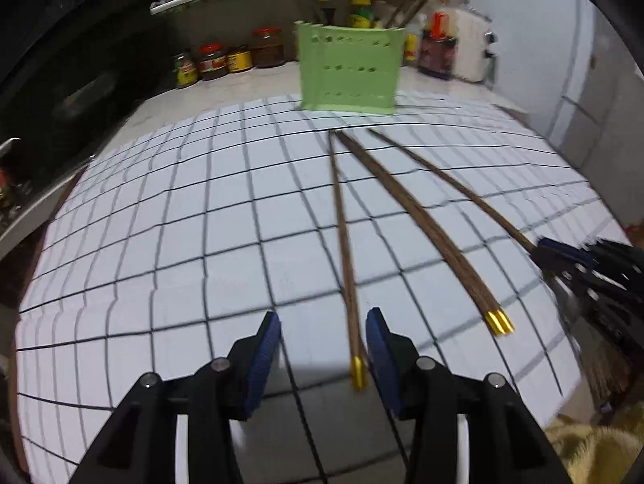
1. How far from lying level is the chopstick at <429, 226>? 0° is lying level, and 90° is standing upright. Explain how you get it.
Ends: upper <336, 130>; lower <506, 335>
Axis, lower to upper (right, down, forward): [-0.37, -0.71, 0.60]
Up: [0.00, -0.63, -0.78]
Result: 1°.
